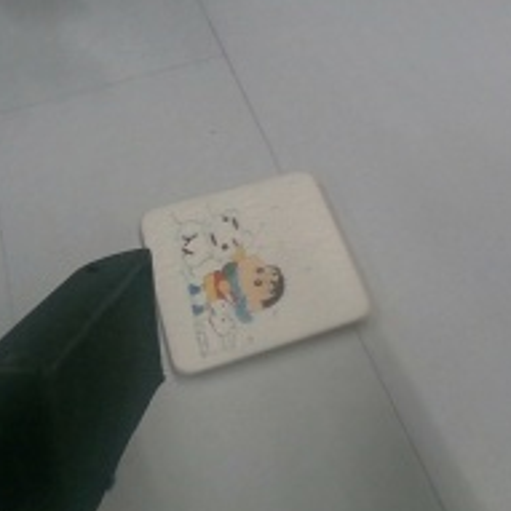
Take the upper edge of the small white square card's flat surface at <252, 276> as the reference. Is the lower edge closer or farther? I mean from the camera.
closer
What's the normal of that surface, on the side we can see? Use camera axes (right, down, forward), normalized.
(-0.08, -0.52, -0.85)
